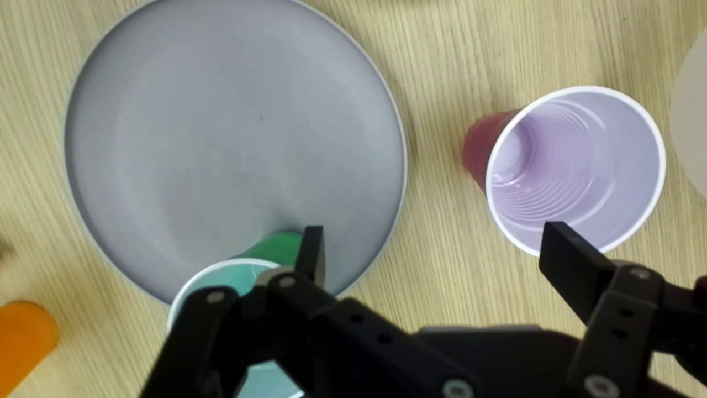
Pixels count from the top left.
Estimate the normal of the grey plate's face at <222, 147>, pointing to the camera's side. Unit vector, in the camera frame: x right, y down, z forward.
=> (-0.02, 0.22, -0.98)
